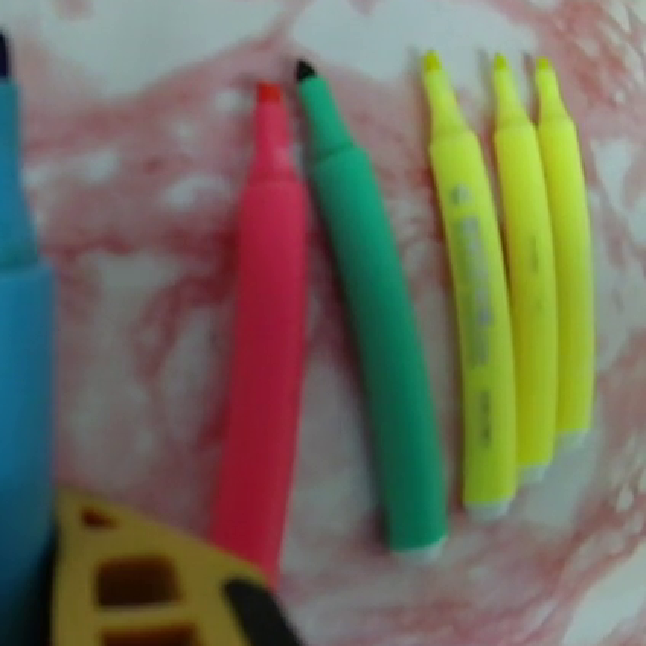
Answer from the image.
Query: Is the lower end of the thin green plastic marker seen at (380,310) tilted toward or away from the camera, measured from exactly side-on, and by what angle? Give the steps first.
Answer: Ends: lower (418,562); upper (300,62)
Axis, upper to lower (right, down, forward): (0.27, 0.96, 0.00)
Result: away from the camera by 1°
